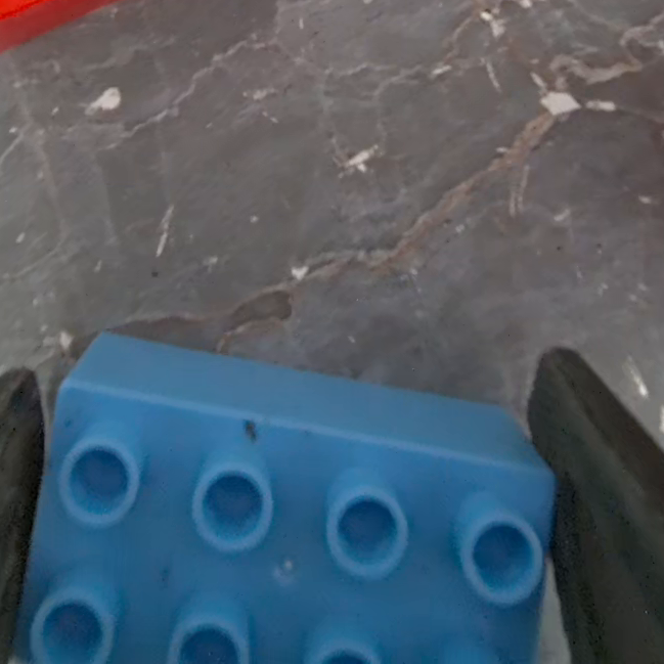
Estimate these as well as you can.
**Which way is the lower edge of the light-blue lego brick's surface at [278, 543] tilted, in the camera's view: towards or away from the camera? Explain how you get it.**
Normal (right, down, forward): (0.11, 0.25, -0.96)
Result: Away.

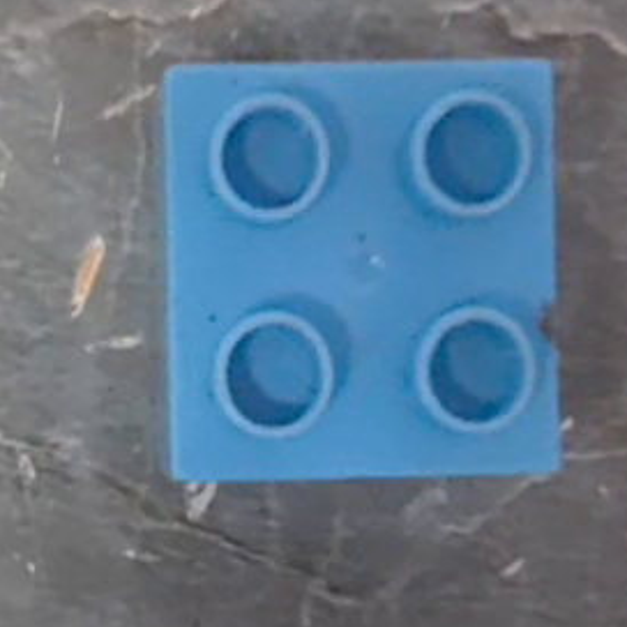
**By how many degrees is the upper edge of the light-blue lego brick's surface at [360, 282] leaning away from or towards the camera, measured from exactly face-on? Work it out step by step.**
Normal (right, down, forward): (0.17, -0.05, -0.98)
Result: 4° away.

